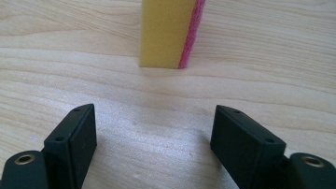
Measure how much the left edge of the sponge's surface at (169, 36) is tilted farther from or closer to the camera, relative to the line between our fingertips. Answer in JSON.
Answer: {"direction": "farther", "degrees": 5}
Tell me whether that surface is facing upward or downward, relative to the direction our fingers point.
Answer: Down.
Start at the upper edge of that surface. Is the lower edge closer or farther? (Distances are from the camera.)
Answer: Farther.
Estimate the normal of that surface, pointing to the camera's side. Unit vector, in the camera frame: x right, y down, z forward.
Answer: x=-0.02, y=0.83, z=-0.56
